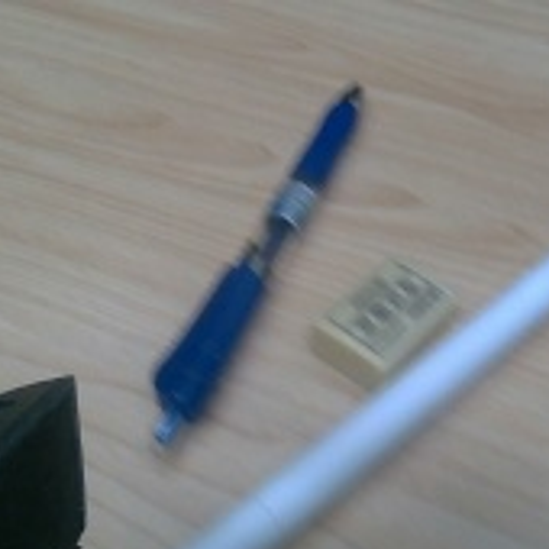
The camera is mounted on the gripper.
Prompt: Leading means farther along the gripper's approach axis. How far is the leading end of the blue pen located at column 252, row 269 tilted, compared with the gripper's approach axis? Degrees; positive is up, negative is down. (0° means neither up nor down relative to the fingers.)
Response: 39

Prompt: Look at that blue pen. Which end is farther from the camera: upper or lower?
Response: Upper

